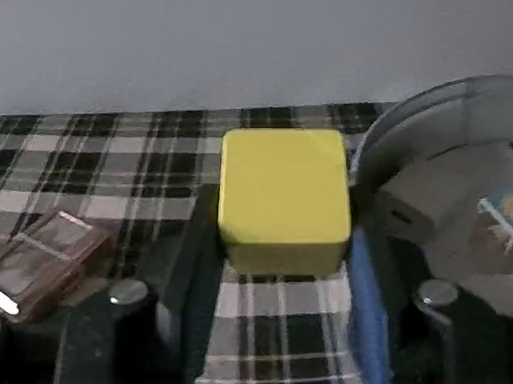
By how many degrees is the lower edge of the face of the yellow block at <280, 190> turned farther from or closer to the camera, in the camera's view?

closer by 27°

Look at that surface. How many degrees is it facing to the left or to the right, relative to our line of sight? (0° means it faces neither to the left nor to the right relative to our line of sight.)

left by 2°

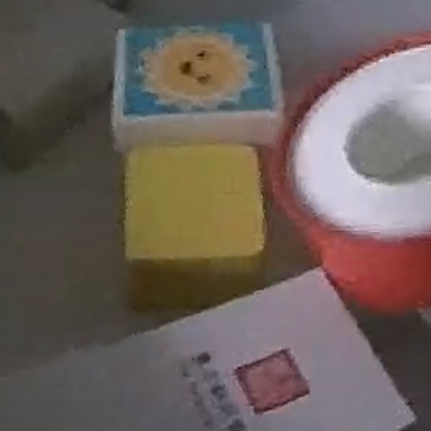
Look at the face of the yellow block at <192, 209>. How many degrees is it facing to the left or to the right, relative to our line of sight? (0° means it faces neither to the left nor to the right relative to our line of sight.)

left by 4°

